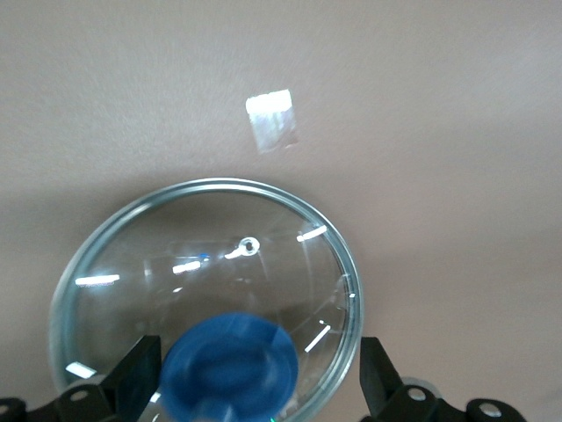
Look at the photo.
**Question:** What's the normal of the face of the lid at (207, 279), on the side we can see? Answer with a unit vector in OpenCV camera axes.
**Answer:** x=0.23, y=0.12, z=-0.97

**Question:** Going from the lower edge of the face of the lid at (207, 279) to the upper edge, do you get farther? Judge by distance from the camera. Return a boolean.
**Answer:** False

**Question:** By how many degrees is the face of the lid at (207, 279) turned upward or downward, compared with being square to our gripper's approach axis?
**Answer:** 3° downward

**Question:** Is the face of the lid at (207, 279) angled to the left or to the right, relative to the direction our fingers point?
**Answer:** To the right

